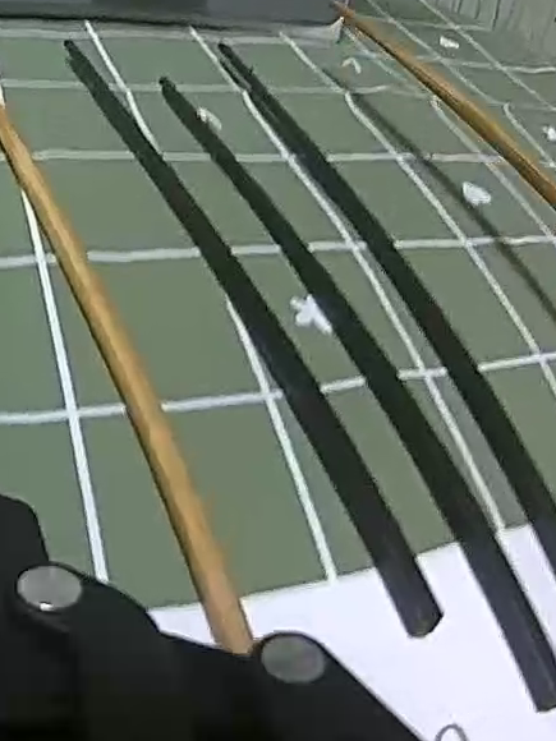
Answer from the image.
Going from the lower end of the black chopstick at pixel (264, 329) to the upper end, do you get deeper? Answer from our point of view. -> Yes.
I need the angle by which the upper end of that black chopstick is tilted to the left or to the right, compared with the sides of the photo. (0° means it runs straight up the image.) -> 32 degrees left.
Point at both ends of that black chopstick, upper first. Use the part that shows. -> (63, 43) and (429, 631)
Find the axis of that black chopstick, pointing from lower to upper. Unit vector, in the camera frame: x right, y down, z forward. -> (-0.47, -0.74, 0.49)
